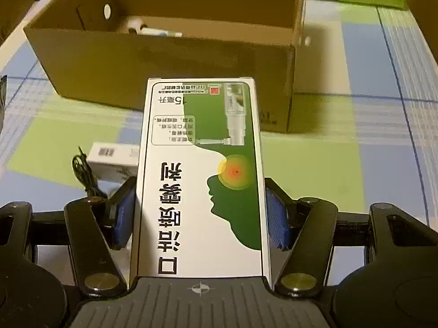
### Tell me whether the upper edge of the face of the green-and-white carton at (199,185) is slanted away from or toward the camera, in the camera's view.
Away

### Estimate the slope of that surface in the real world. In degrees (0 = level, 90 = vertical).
9°

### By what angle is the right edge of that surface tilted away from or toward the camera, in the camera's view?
0°

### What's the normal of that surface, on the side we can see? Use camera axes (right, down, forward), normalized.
x=0.04, y=-0.43, z=-0.90

